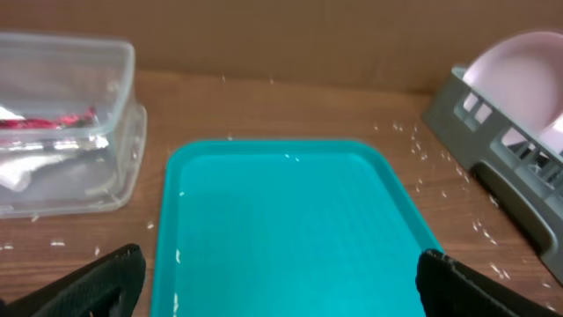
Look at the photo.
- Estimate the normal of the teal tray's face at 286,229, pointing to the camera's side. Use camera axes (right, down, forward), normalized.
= [0.17, -0.72, -0.67]
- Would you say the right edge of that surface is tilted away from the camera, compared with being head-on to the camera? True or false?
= True.
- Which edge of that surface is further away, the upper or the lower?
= Upper.
